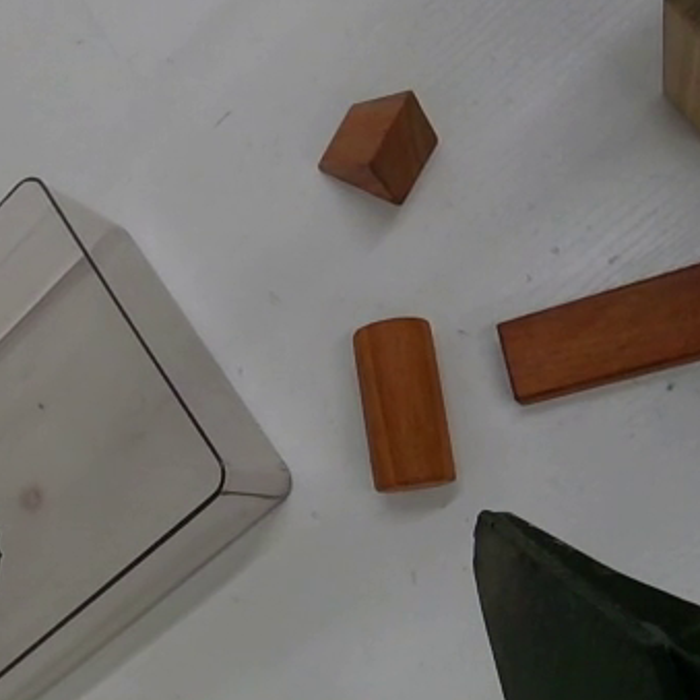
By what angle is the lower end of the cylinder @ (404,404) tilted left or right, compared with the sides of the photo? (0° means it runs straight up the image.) right by 9°
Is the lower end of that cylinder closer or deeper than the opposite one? closer
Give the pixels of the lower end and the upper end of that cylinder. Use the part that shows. (417,489) and (390,319)
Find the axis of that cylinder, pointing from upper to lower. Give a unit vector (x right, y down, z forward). (0.15, 0.96, -0.25)
